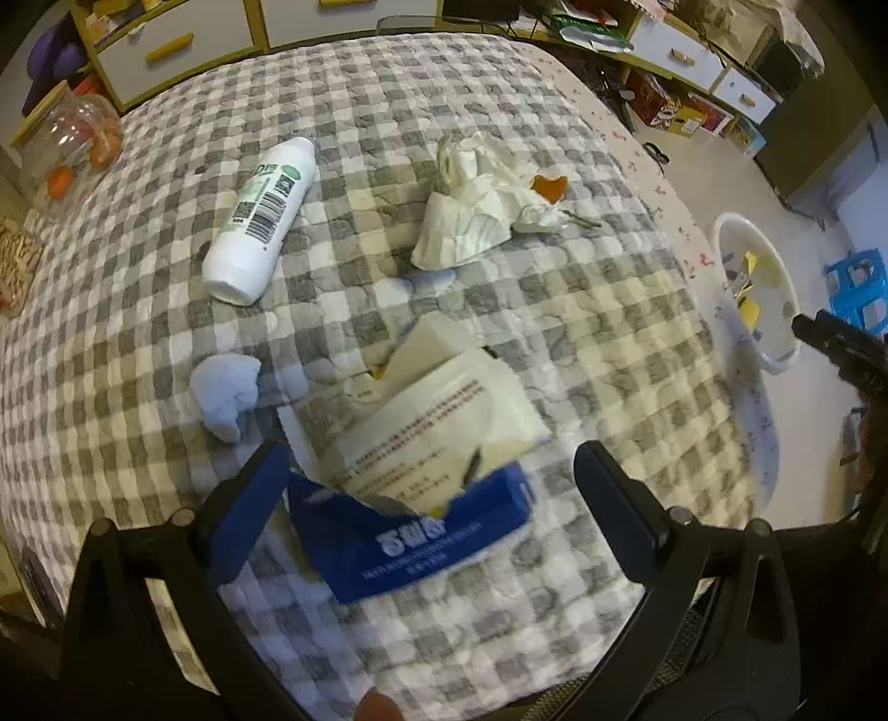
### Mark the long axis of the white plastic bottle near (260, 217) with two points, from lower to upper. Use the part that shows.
(225, 301) and (304, 137)

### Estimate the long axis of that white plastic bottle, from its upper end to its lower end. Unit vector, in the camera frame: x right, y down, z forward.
x=-0.16, y=0.95, z=-0.25

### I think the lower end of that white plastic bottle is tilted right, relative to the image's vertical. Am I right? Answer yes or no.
No.

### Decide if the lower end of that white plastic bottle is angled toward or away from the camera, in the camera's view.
Toward.

